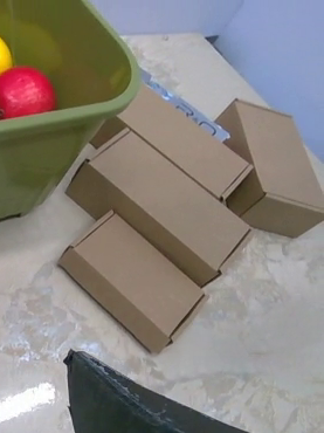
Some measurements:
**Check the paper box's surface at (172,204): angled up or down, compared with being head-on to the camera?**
Up

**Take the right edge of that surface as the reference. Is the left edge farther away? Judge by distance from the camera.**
Nope

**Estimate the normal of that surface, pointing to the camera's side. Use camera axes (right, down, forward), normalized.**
(0.52, -0.58, -0.62)

